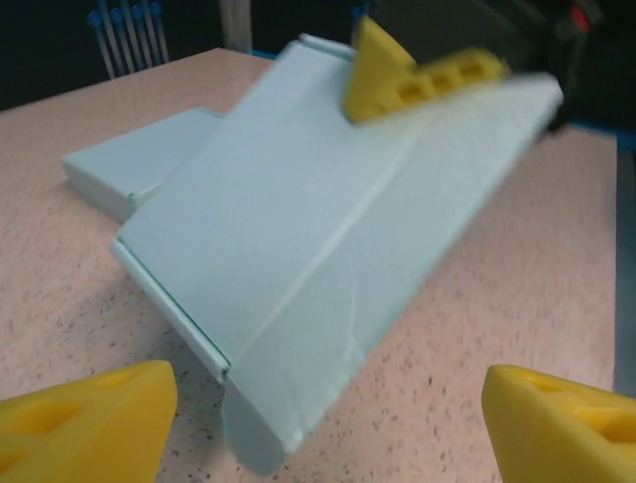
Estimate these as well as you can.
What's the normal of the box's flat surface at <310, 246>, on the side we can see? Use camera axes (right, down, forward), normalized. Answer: (-0.35, -0.45, -0.82)
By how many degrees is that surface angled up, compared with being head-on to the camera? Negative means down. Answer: 28
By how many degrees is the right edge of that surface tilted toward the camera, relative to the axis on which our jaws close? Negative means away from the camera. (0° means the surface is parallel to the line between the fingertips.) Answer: 19
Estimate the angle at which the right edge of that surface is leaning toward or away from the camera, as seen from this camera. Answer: 24° toward.
